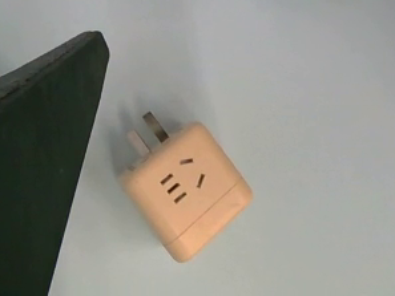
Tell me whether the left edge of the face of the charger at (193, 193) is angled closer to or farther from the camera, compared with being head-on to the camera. closer
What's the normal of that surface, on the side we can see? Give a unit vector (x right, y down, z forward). [0.19, -0.09, -0.98]
